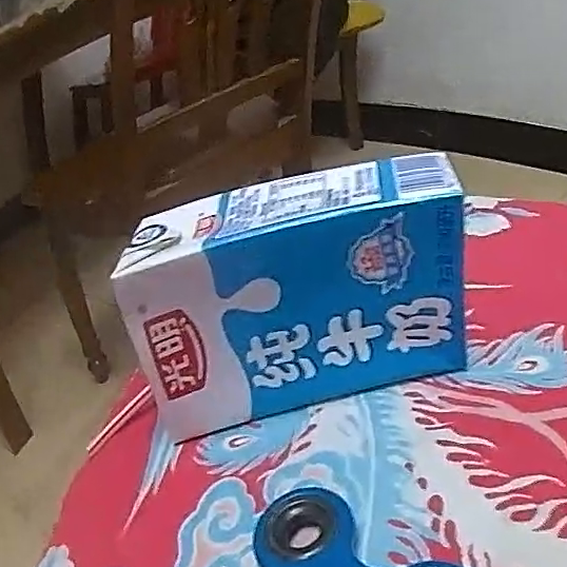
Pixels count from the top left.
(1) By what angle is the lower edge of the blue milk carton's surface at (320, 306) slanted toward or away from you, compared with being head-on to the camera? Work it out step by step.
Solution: Normal (right, down, forward): [-0.03, 0.47, -0.88]
Result: Away from me by 30°.
